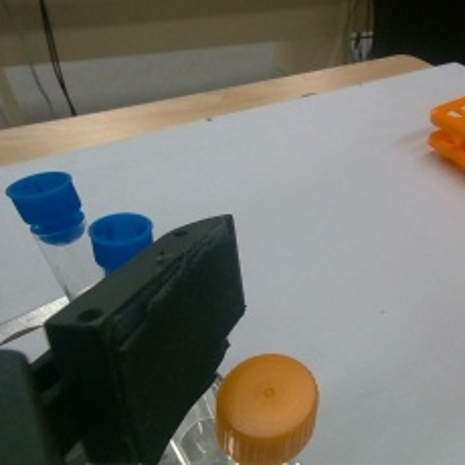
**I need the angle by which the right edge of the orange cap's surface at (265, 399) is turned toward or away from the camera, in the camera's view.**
Toward by 3°.

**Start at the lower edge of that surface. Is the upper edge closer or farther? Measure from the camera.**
Farther.

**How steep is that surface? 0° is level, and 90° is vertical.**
2°.

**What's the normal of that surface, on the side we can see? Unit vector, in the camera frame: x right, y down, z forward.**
[-0.06, -0.75, -0.66]

